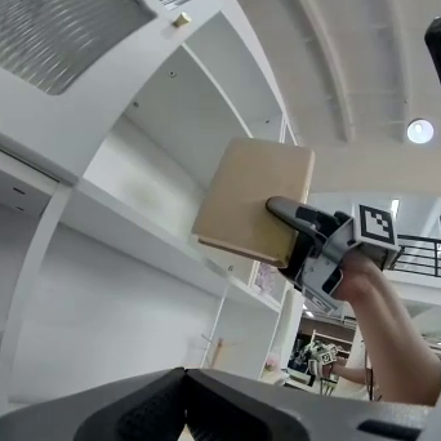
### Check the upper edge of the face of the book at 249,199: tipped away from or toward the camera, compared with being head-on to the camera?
away

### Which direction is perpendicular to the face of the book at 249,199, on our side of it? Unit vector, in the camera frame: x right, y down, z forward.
[-0.13, -0.44, -0.89]

